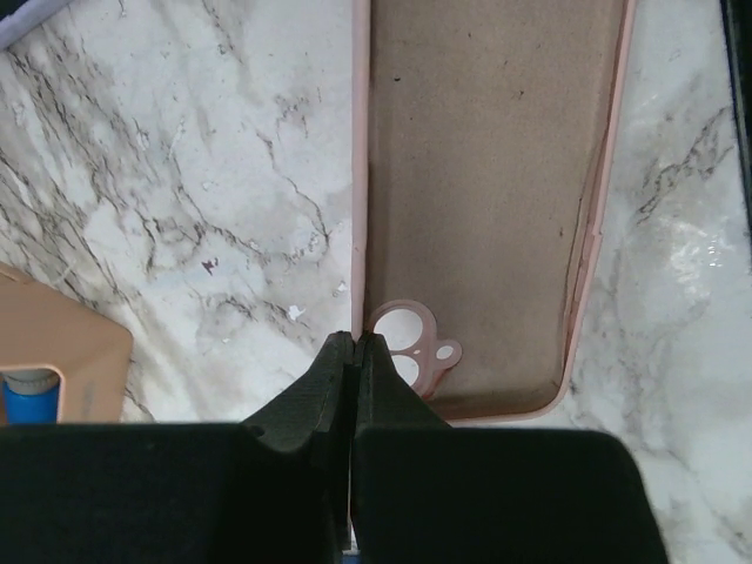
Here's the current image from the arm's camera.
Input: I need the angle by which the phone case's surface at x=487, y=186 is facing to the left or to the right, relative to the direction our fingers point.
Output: 6° right
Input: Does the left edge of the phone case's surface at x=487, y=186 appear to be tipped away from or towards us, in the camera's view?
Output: towards
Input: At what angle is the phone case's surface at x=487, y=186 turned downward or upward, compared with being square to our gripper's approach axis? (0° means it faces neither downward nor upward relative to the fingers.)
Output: 34° up
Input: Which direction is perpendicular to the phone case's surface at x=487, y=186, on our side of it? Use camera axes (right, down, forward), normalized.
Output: [0.08, 0.26, -0.96]
